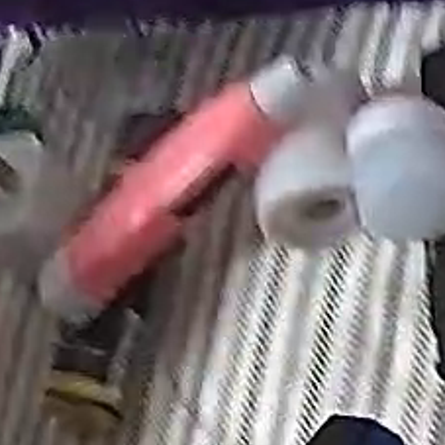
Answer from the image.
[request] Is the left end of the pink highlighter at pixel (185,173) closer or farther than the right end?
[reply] farther
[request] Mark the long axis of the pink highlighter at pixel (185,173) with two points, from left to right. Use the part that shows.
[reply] (45,306) and (331,44)
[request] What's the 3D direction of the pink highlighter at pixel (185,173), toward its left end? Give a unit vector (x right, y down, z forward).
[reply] (-0.69, 0.57, 0.44)
